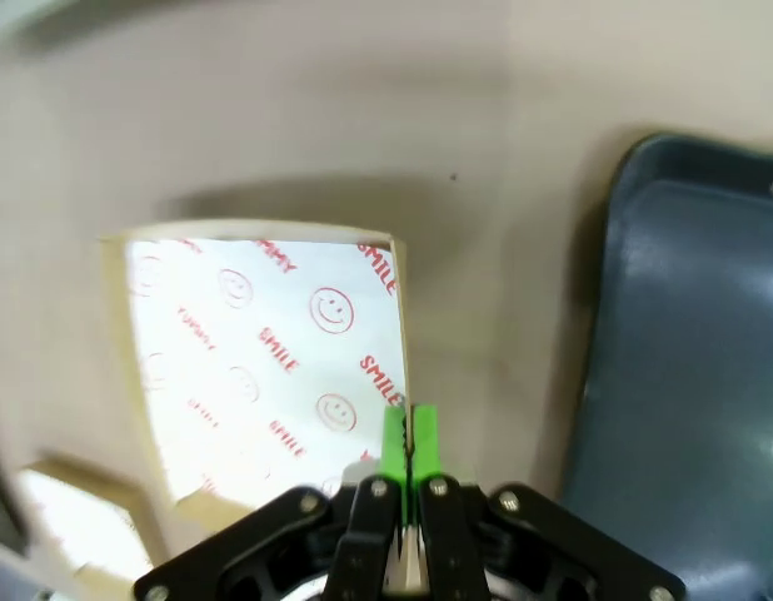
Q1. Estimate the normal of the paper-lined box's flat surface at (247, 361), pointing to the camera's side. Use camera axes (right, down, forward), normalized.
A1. [-0.27, 0.31, -0.91]

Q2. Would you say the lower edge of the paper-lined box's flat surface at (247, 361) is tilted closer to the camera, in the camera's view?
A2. nope

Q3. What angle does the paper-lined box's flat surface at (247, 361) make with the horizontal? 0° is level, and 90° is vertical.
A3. 8 degrees

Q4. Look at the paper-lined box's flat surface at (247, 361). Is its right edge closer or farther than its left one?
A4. closer

